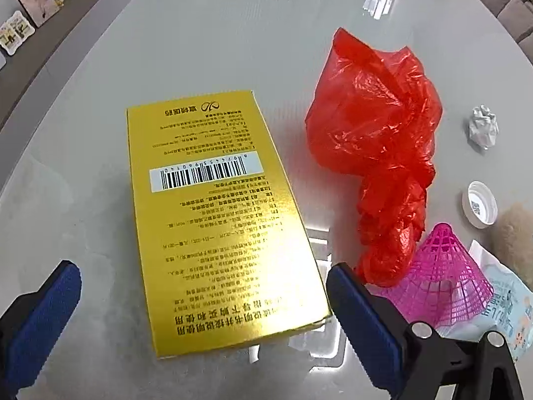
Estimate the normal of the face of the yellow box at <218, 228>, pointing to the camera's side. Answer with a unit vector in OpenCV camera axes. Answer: x=0.16, y=-0.45, z=-0.88
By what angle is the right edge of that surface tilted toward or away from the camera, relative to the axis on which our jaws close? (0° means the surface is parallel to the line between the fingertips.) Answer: Toward the camera by 2 degrees
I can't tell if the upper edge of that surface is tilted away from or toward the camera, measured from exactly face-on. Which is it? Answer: Away from the camera
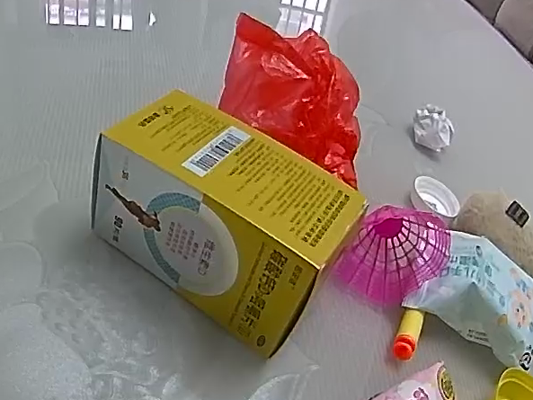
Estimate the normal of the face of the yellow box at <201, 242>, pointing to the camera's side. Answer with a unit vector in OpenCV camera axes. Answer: x=-0.45, y=0.43, z=-0.78
